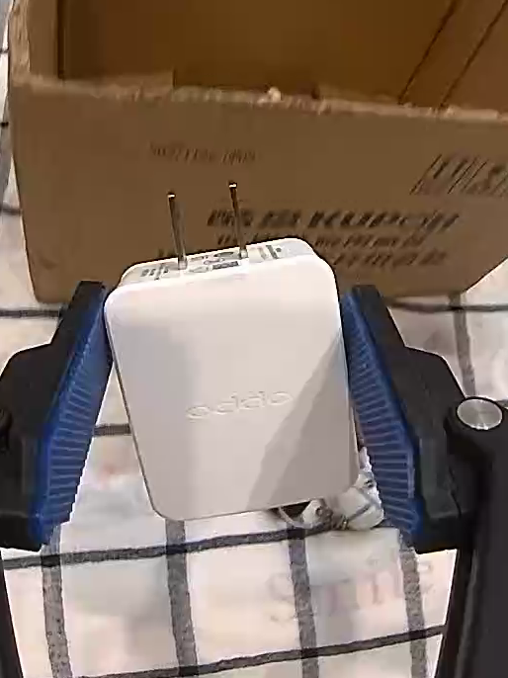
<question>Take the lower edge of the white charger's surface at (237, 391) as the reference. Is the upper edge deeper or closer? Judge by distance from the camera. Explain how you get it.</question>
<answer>Normal (right, down, forward): (0.05, 0.32, -0.95)
Result: closer</answer>
